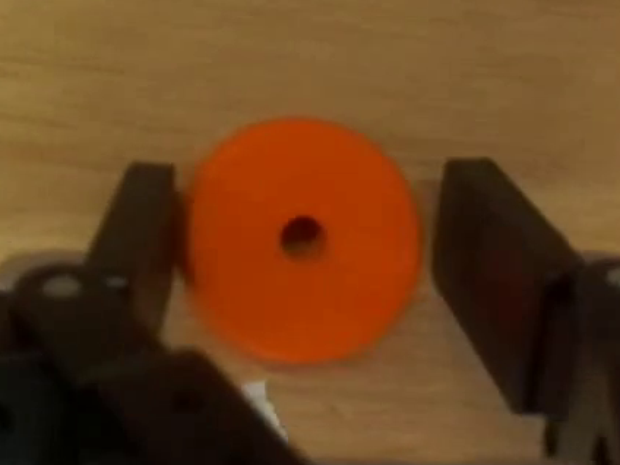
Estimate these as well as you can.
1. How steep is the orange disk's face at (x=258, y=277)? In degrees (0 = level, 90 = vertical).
5 deg
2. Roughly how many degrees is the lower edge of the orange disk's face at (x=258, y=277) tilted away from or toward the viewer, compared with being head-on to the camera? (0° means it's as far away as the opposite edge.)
4 deg away from the viewer
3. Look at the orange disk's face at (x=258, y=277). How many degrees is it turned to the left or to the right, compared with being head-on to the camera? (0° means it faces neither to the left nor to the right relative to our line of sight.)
13 deg to the right
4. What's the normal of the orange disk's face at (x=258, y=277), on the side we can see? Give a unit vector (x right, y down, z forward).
[0.26, 0.03, -0.96]
